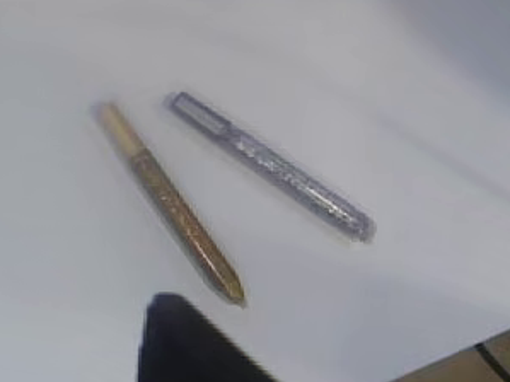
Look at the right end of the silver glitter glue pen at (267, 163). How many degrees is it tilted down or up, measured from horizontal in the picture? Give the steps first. Ends: right (372, 237); left (171, 96)
Result: 35 degrees down
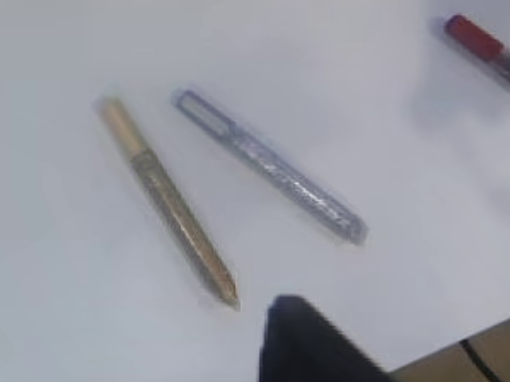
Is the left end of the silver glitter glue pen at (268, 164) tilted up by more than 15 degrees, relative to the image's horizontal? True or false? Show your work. Ends: left (178, 93); right (365, 239)
Result: true
